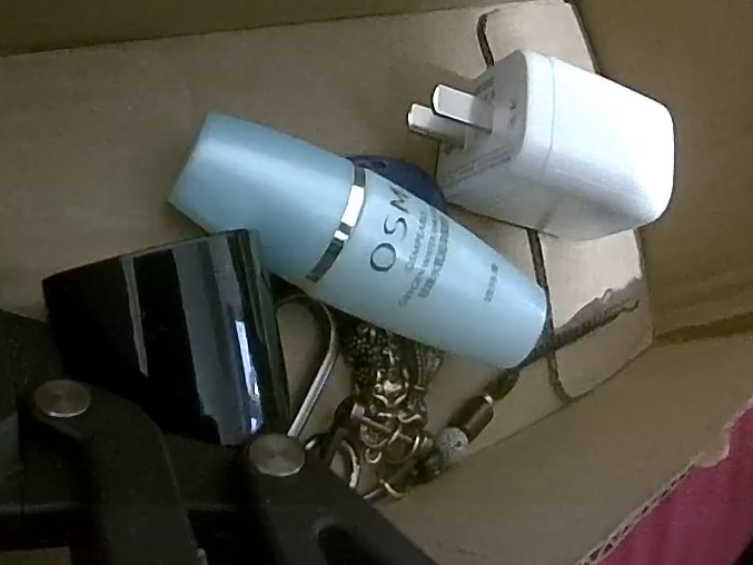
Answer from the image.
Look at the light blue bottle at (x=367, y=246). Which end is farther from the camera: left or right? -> right
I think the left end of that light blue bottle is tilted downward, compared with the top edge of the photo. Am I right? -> no
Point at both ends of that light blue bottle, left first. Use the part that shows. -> (x=190, y=149) and (x=536, y=345)
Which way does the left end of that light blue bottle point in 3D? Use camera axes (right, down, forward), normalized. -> (-0.80, -0.43, -0.42)
